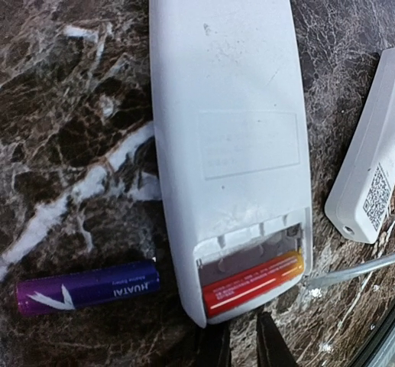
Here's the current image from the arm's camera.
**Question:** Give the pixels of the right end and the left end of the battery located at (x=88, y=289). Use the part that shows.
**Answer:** (x=158, y=273) and (x=16, y=301)

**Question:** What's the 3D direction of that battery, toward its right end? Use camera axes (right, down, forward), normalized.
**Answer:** x=0.89, y=-0.10, z=0.45

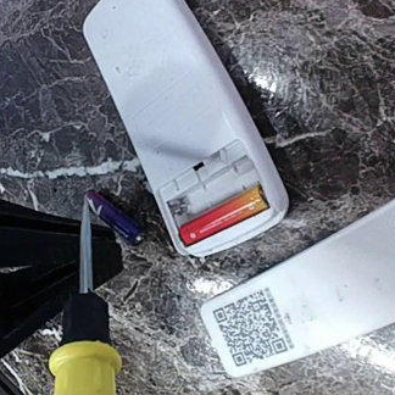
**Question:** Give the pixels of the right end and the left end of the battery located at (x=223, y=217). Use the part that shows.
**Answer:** (x=264, y=194) and (x=181, y=238)

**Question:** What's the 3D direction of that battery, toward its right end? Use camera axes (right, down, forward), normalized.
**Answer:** x=0.75, y=-0.43, z=-0.50

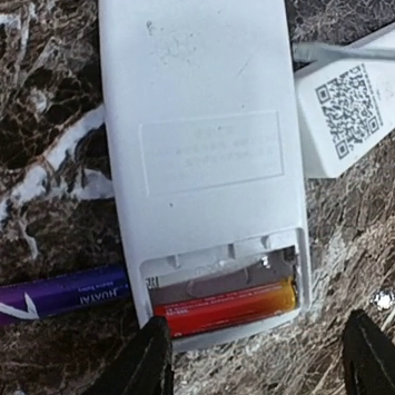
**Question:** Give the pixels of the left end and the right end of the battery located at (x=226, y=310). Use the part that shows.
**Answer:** (x=156, y=324) and (x=296, y=294)

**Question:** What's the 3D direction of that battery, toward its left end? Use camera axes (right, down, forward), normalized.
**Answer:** x=-0.96, y=0.10, z=-0.27

